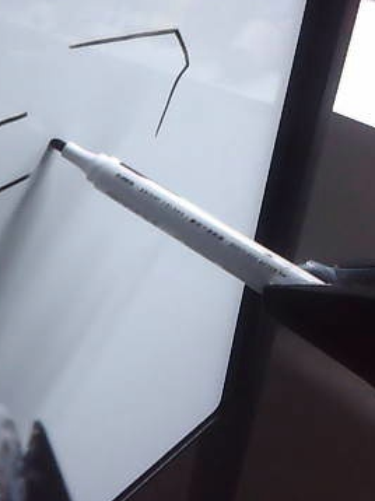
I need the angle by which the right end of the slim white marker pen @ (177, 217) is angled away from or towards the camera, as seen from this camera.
Towards by 7 degrees

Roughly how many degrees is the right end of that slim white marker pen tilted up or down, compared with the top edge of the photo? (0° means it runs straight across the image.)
Down by 31 degrees

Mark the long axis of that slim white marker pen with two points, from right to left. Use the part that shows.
(313, 300) and (51, 141)

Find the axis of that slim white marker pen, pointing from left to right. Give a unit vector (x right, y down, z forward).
(0.85, 0.52, -0.08)

